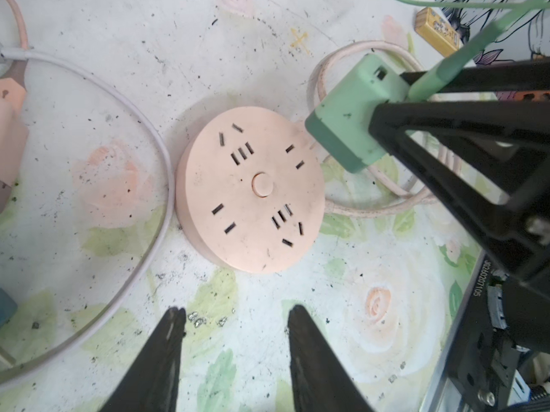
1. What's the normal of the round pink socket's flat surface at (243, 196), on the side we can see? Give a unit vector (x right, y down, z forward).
[0.51, -0.09, -0.85]
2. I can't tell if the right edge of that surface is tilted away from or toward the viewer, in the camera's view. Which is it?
away
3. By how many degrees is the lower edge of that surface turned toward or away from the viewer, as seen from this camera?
toward by 7°
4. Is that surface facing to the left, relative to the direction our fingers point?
nope
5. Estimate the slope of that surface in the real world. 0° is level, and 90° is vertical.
0°
